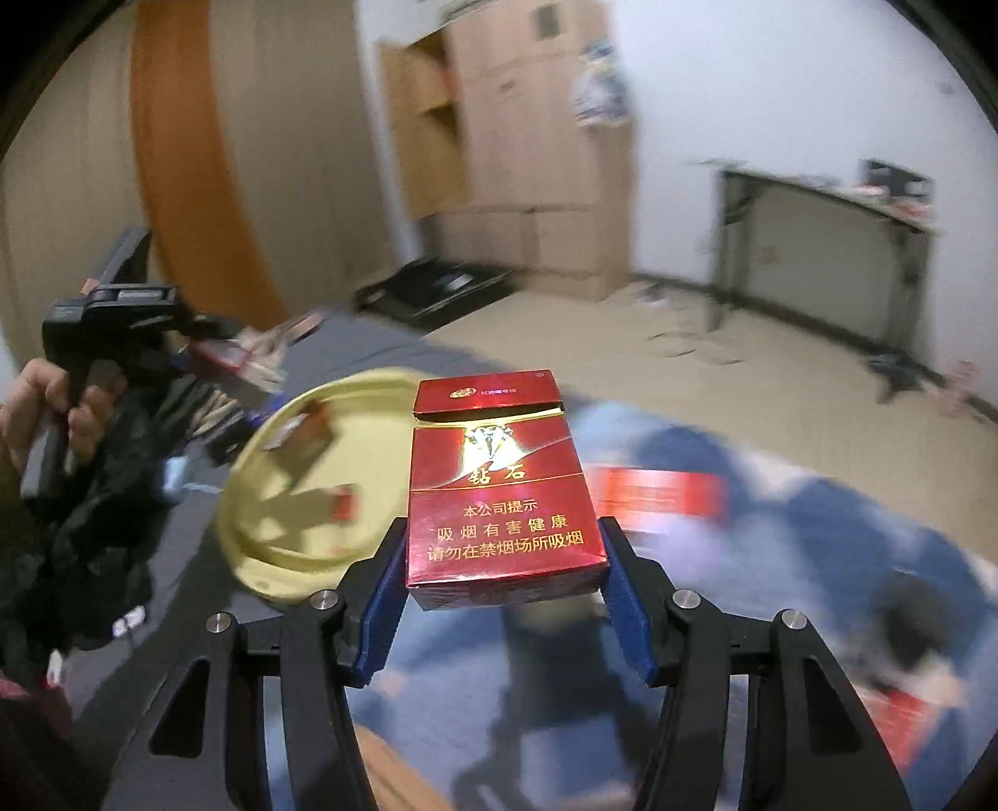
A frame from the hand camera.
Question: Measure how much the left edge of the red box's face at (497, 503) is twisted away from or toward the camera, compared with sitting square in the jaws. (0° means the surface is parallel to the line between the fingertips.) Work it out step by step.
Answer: Normal (right, down, forward): [-0.03, -0.74, -0.67]
Line between the fingertips: [1.00, 0.00, 0.01]
Result: 2 degrees away

